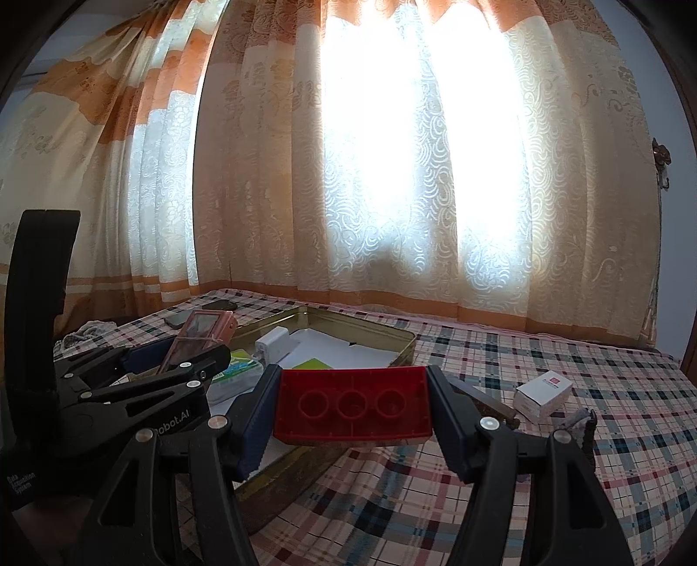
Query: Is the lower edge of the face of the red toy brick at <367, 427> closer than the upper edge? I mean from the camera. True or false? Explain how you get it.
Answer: Normal (right, down, forward): (-0.14, -0.63, -0.77)
Result: true
